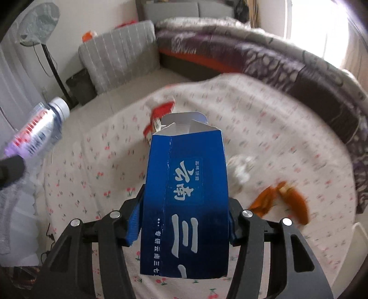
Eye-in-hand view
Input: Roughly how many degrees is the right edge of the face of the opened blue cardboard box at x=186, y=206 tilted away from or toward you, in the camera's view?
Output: 8° toward me
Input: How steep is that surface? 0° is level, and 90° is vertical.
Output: 8°
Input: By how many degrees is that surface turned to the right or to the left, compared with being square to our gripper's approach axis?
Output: 14° to the left
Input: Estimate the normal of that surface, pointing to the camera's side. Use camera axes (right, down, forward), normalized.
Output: x=-0.15, y=-0.49, z=-0.86
